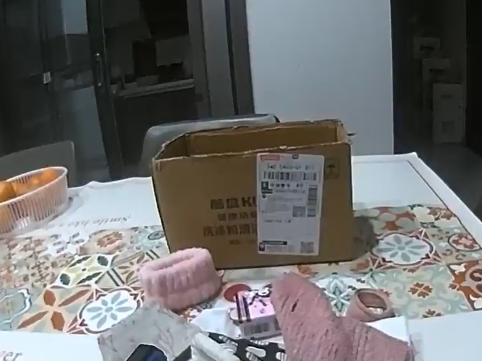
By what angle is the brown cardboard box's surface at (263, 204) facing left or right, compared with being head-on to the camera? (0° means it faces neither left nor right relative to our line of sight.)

Left by 6 deg.

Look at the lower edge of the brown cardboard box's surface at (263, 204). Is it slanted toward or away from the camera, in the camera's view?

Away.

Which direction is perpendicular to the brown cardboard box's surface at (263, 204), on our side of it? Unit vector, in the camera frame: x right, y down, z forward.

x=-0.14, y=0.34, z=-0.93

